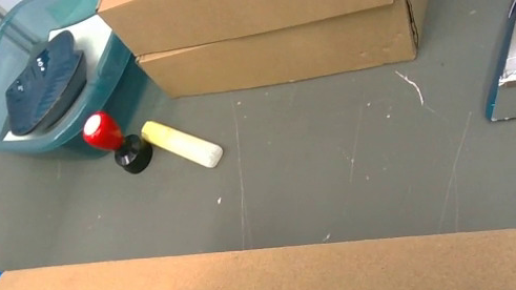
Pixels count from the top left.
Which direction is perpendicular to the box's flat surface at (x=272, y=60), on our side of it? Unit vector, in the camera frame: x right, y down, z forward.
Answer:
[-0.26, 0.83, -0.50]
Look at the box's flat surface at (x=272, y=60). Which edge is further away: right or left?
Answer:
The left edge.
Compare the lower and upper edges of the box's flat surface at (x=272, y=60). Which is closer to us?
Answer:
The upper edge.
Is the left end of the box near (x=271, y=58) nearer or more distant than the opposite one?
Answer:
More distant.
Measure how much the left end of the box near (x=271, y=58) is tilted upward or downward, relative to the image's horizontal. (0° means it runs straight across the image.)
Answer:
11 degrees downward.
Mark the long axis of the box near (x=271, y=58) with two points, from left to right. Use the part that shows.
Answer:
(x=142, y=83) and (x=424, y=29)
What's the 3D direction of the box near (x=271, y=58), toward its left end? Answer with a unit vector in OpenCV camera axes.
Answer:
[-0.87, 0.02, 0.49]
